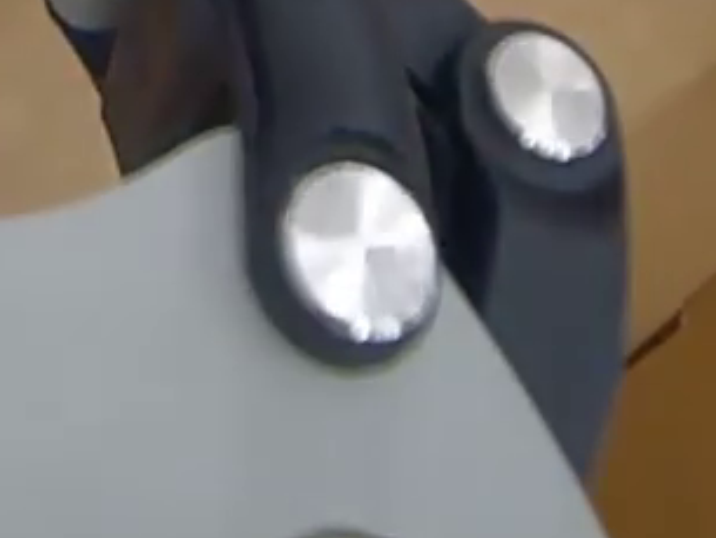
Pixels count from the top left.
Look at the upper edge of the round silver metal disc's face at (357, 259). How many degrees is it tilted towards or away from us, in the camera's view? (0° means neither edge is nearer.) 20 deg away
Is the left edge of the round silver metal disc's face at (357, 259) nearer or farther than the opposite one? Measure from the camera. Nearer
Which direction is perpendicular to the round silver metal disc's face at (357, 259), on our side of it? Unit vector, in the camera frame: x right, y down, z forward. [0.30, -0.33, -0.90]
